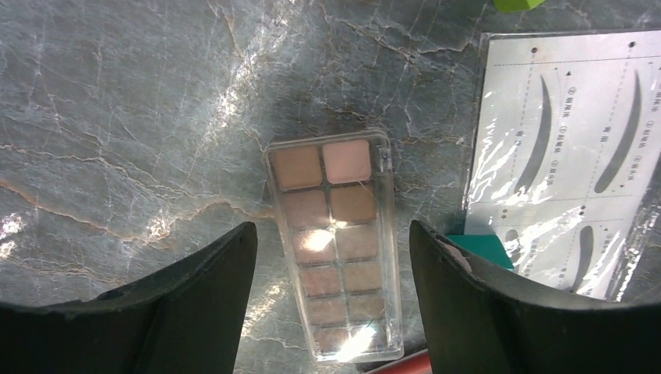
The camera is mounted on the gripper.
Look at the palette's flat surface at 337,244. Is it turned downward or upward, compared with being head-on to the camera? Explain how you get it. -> Normal (right, down, forward): x=-0.05, y=0.42, z=-0.91
Result: down
